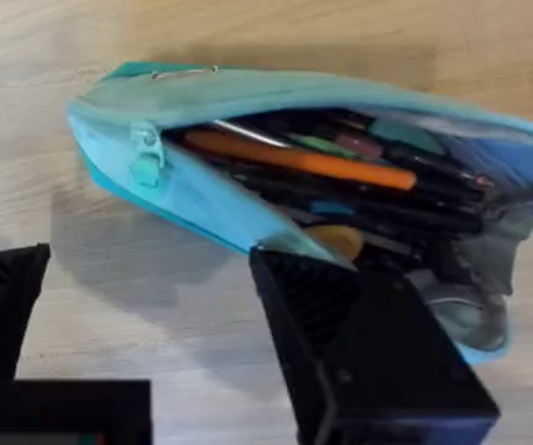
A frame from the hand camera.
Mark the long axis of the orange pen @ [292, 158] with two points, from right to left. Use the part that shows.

[415, 183] and [183, 137]

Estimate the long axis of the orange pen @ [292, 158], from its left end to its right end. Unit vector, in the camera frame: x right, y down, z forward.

[0.97, 0.21, 0.15]

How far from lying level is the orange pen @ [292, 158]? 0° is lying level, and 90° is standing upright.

1°

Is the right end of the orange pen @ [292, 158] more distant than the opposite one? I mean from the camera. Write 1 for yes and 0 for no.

1

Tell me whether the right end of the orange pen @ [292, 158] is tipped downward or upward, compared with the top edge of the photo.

downward

